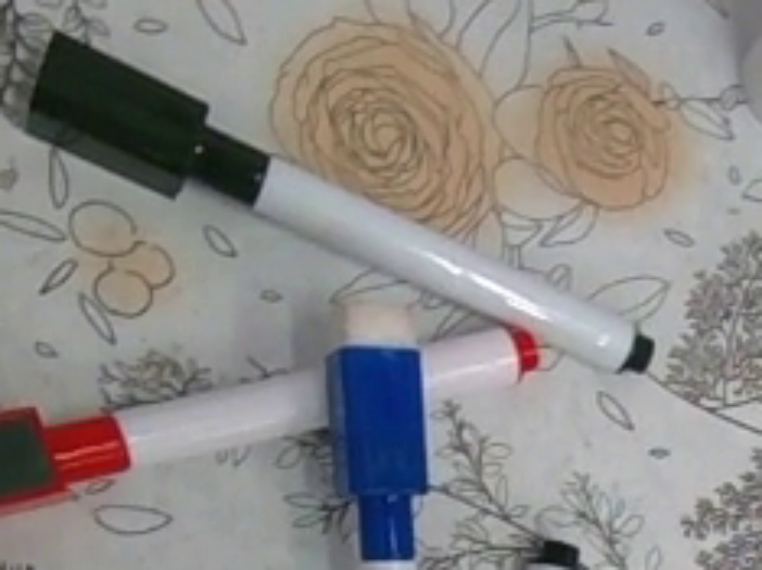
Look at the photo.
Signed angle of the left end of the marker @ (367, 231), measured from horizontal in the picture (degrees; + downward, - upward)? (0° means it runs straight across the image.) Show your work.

Ends: left (35, 80); right (650, 360)
Result: -25

